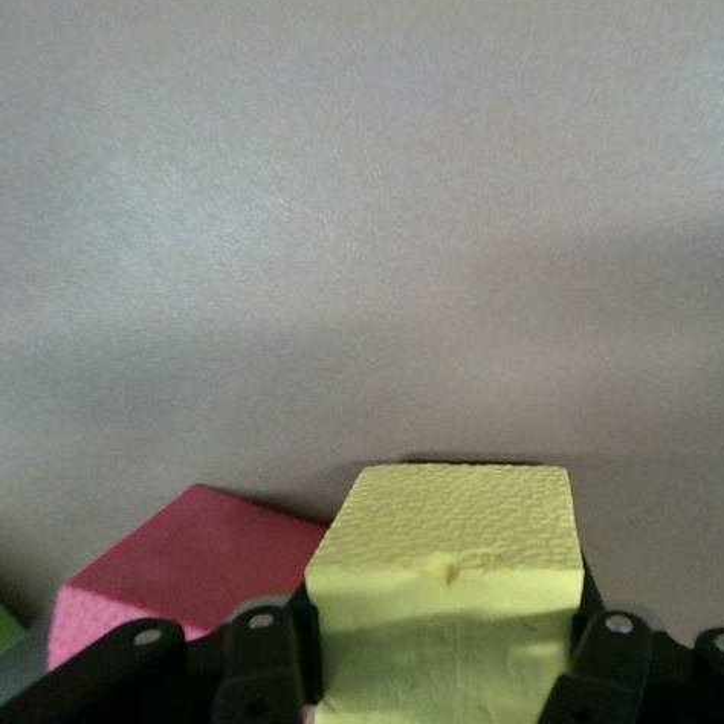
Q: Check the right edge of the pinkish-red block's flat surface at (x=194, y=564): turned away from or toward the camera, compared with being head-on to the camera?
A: Away from the camera
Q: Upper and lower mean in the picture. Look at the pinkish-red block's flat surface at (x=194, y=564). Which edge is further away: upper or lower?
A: The upper edge
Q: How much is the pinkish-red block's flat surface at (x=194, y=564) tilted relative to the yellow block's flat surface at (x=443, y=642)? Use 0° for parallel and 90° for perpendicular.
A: 87°
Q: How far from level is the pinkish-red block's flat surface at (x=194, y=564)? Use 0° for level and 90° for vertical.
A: 89°
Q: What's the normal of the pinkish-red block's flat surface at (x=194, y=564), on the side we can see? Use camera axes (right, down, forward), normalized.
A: (0.23, -0.94, -0.25)
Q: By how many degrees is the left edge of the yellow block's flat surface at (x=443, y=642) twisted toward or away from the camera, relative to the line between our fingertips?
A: 0°
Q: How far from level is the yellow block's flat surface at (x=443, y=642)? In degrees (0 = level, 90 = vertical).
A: 4°
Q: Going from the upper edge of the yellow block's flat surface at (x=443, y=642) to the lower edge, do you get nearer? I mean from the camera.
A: Nope
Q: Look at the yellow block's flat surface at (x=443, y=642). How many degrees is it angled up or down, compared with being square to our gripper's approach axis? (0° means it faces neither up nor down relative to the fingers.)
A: 4° down
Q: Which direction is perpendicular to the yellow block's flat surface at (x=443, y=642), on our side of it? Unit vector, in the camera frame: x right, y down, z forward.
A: (-0.21, 0.15, -0.97)
